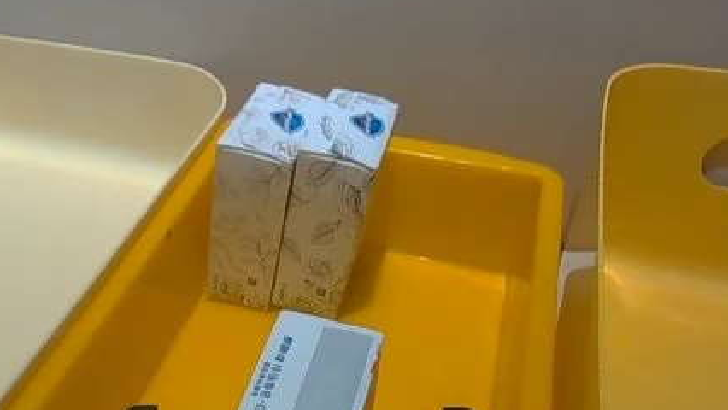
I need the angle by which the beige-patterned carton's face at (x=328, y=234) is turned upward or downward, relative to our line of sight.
38 degrees downward
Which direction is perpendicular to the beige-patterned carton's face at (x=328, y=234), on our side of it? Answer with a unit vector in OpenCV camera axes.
[-0.17, 0.56, -0.81]
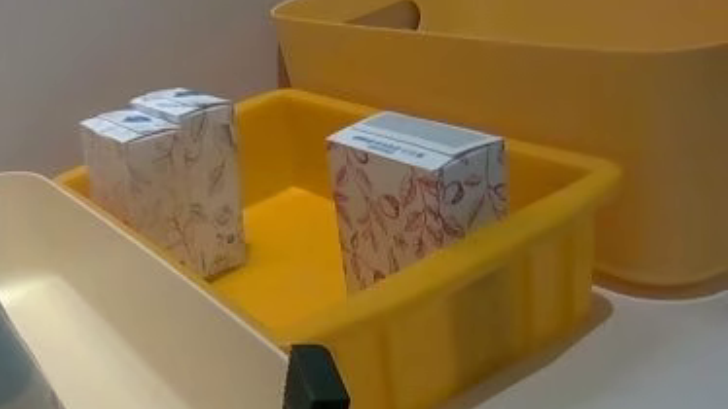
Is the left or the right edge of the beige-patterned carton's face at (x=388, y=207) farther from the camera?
the left edge
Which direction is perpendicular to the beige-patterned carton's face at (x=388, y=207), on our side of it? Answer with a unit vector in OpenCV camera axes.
[-0.71, 0.45, -0.55]
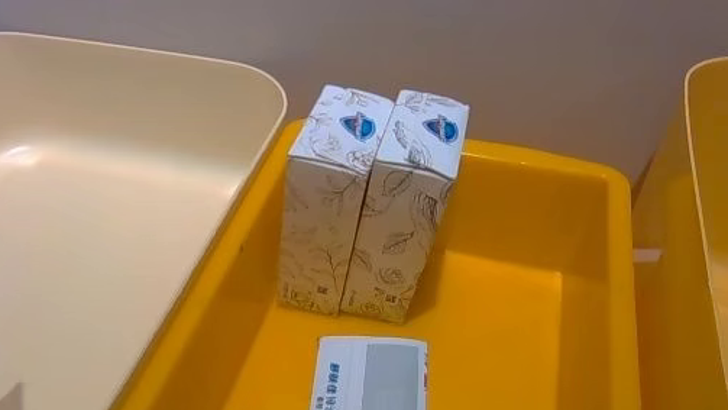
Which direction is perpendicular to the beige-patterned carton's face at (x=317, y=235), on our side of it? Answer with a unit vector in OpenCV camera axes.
[-0.18, 0.62, -0.77]
